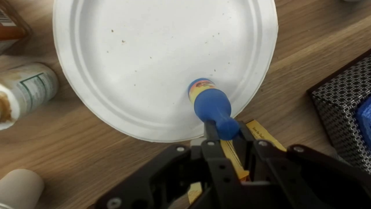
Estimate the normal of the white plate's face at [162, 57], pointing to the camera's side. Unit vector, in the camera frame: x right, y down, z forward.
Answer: x=0.13, y=0.34, z=-0.93
